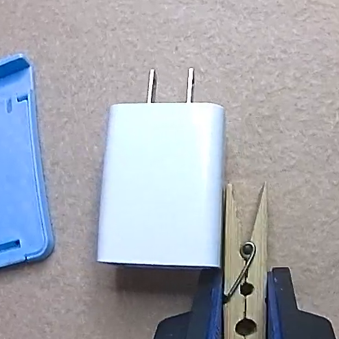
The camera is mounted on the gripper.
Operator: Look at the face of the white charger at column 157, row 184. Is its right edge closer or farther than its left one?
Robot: closer
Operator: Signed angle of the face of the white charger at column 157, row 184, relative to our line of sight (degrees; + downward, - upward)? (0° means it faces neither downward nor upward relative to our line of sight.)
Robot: -14
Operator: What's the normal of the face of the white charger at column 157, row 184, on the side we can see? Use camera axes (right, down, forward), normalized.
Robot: x=-0.19, y=-0.27, z=-0.94
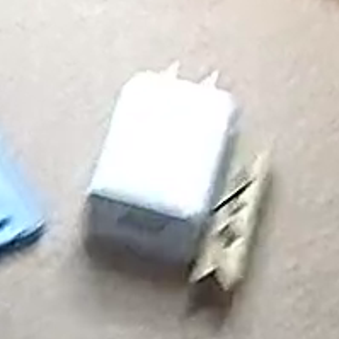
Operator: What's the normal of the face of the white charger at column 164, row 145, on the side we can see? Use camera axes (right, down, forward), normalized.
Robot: x=0.11, y=-0.64, z=-0.76
